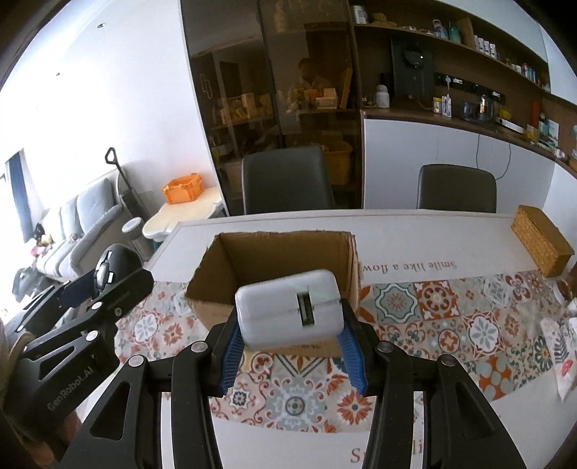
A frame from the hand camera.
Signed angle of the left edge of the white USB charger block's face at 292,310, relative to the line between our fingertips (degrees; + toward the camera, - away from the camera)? -2
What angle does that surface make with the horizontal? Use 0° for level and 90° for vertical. 36°
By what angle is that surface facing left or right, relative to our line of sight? left by 1°
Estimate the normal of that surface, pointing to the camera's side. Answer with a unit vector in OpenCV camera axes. (-0.04, -0.30, -0.95)
